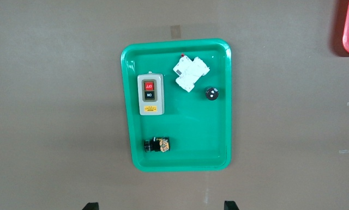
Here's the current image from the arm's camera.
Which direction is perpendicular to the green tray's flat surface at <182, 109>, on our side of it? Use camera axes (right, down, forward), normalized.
[-0.08, 0.17, -0.98]
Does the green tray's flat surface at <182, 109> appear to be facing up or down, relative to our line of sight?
Down
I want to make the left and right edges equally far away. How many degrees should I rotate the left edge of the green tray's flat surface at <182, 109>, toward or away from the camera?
Turn it toward the camera by 2 degrees
